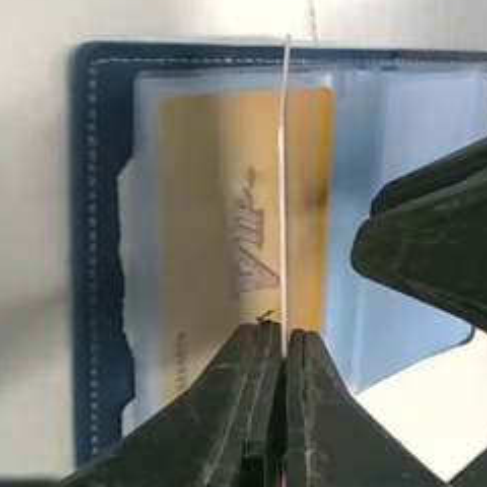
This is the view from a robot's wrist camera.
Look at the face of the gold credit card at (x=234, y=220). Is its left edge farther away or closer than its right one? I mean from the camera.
closer
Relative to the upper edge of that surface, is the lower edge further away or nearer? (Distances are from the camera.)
further away
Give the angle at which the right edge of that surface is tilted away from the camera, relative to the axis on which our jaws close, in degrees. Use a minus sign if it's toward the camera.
44
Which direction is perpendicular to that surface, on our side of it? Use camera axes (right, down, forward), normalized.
x=0.63, y=0.22, z=-0.75
